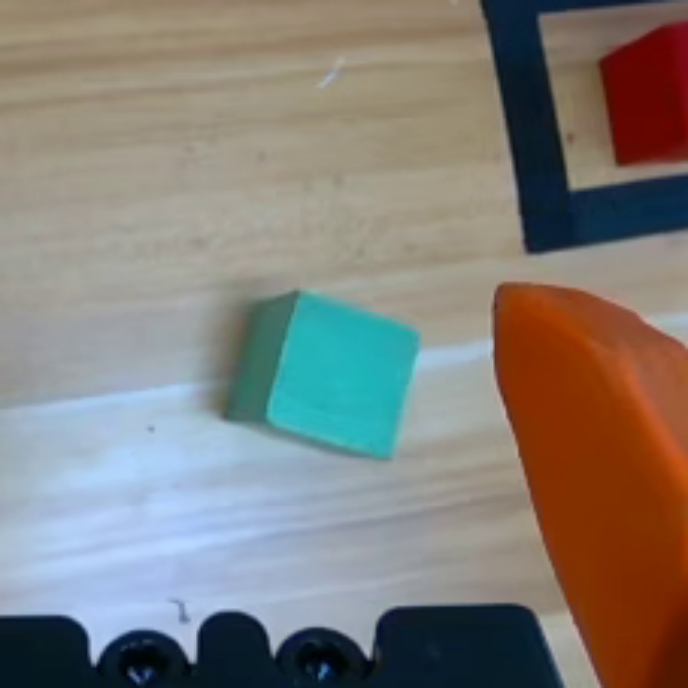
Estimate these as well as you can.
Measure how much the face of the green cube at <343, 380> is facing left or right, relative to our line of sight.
right by 21°
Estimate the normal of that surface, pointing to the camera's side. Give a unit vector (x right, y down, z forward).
x=0.37, y=-0.08, z=-0.93
